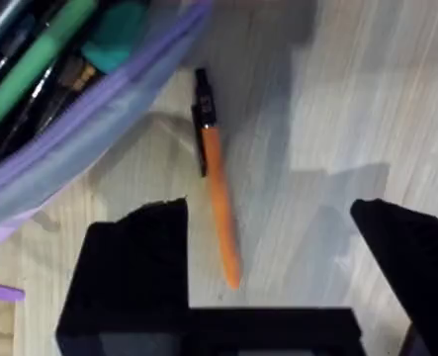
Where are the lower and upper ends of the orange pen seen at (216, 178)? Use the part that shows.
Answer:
(236, 288) and (196, 69)
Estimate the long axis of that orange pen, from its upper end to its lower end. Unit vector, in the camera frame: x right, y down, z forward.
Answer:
[0.17, 0.94, 0.31]
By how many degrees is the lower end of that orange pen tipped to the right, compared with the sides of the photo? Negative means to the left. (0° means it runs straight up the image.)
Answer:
11
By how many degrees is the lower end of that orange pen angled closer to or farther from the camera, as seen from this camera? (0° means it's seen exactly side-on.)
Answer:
20° farther
